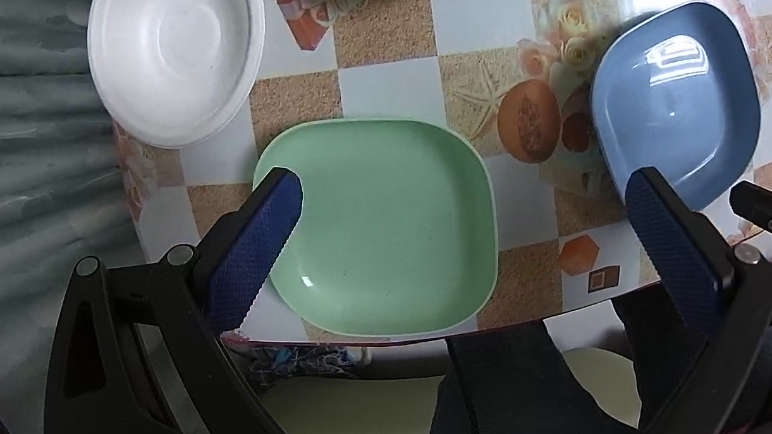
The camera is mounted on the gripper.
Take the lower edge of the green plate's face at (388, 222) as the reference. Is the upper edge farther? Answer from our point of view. no
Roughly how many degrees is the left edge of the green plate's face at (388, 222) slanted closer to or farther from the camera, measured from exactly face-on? farther from the camera by 5 degrees
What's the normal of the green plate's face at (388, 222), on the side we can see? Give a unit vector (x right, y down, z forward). [-0.09, 0.33, -0.94]
